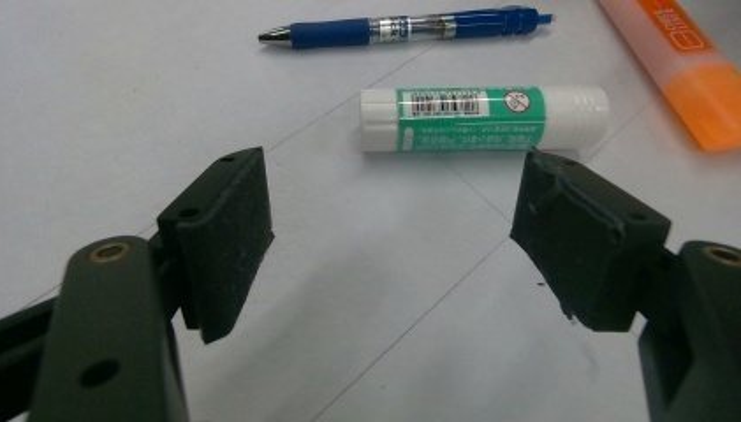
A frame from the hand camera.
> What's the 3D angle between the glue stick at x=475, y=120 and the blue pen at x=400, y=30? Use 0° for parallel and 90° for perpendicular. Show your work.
Ends: right x=608, y=117; left x=361, y=122
Axis, left to right (right, down, forward): (1.00, -0.03, 0.02)
Other ends: right x=550, y=22; left x=259, y=38
Other axis, left to right: (0.99, -0.09, 0.08)
Result: 5 degrees
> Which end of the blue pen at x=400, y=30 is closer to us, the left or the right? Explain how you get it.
Ends: right x=550, y=22; left x=259, y=38
Axis, left to right (right, down, forward): (0.99, -0.09, 0.08)
Result: left
